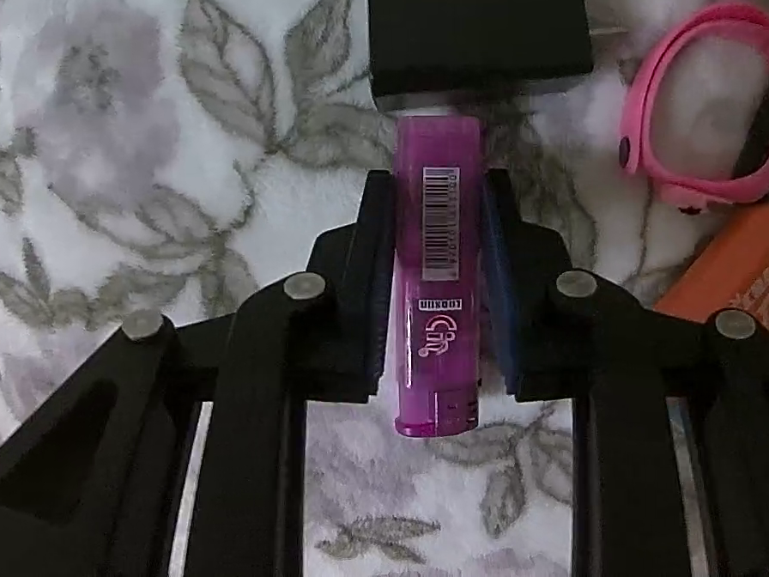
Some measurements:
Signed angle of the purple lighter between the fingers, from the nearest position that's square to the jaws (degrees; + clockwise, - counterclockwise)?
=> -1
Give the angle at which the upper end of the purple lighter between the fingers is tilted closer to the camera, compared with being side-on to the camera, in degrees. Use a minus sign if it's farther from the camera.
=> 2
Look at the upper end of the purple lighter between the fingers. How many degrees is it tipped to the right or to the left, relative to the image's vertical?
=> left by 1°
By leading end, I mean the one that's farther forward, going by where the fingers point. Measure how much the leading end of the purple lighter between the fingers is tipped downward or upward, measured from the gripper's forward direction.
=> up by 52°
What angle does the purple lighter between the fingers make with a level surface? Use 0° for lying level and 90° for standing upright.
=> 9°
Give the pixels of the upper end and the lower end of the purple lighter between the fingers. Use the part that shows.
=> (432, 115) and (439, 437)
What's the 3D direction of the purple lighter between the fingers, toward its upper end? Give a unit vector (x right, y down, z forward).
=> (0.00, -1.00, -0.05)
